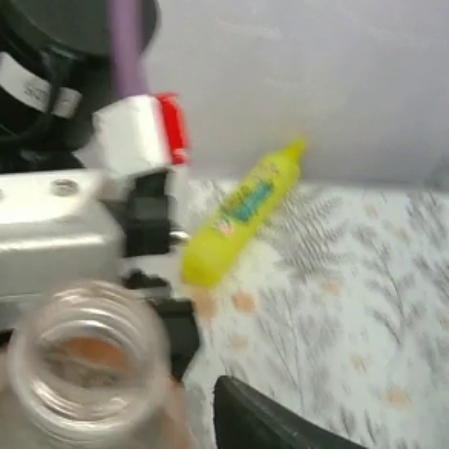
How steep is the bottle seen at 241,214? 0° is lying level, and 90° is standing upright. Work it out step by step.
Ends: upper 303,140; lower 185,281
Axis, lower to upper (right, down, forward): [0.49, -0.59, 0.65]
Up: [0.09, -0.66, -0.75]
Result: 3 degrees
